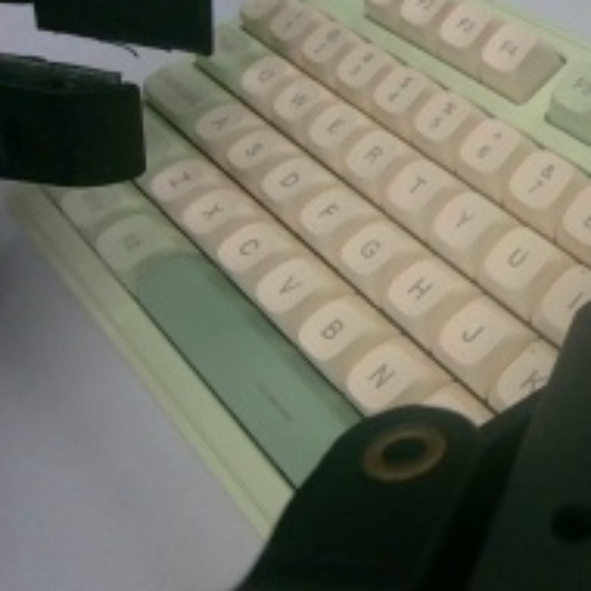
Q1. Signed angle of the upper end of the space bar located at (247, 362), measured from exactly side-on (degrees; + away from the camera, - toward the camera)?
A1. 44

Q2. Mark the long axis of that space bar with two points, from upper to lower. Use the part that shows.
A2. (156, 263) and (333, 455)

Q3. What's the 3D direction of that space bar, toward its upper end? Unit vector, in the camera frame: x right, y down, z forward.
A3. x=-0.49, y=-0.52, z=0.70

